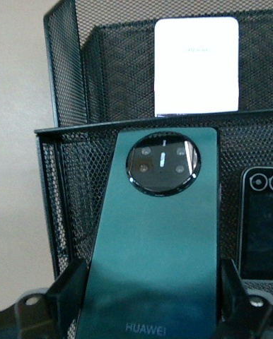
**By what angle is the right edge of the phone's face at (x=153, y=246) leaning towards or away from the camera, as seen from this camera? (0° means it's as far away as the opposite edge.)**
towards the camera by 10 degrees

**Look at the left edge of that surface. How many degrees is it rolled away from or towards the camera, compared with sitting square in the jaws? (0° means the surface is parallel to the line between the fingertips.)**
away from the camera by 6 degrees

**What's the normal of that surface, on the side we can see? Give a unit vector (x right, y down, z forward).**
x=-0.23, y=-0.38, z=-0.89

